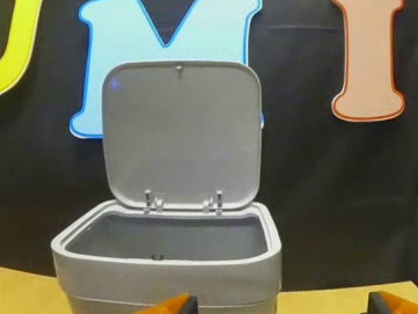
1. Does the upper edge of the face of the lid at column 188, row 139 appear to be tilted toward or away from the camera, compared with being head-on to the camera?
toward the camera
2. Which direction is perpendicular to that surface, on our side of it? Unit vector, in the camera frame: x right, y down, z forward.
[-0.08, 0.27, -0.96]
